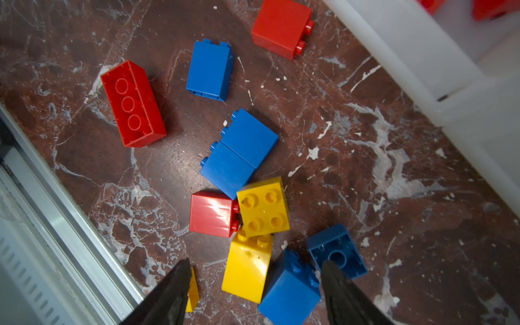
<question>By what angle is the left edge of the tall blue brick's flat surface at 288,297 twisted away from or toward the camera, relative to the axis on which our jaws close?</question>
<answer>10 degrees away from the camera.</answer>
